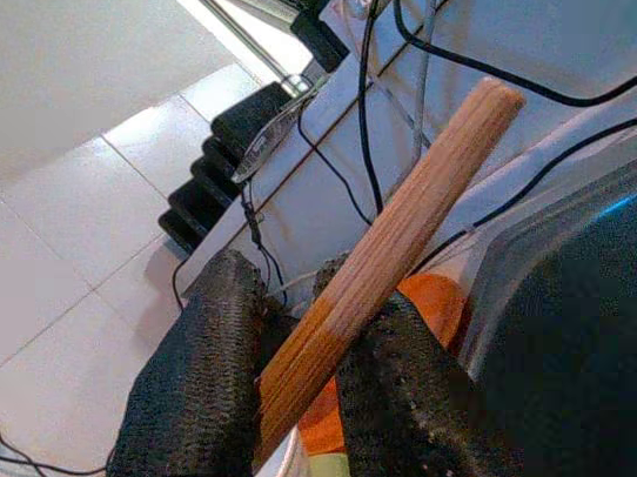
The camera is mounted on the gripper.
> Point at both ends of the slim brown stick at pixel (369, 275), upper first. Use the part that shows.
(504, 84) and (241, 455)
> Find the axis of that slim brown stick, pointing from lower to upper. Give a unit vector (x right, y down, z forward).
[0.58, -0.78, 0.24]
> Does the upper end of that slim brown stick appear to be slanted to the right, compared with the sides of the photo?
yep
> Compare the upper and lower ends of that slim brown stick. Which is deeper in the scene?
upper
